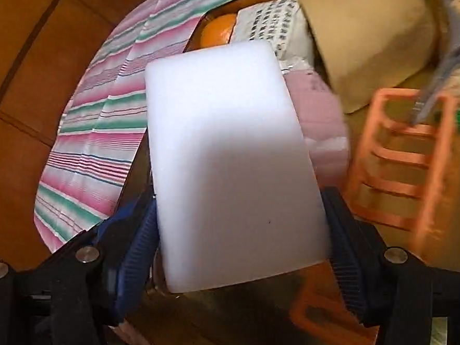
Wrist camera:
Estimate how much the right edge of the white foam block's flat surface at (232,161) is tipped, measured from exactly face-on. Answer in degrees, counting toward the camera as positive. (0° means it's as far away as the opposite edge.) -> 0
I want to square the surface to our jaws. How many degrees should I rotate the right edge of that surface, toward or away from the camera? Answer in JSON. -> {"turn": "toward", "degrees": 1}
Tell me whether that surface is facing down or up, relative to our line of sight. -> Up.
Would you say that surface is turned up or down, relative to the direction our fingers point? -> Up.
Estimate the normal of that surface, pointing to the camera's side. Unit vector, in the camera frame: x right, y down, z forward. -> (-0.01, -0.32, -0.95)
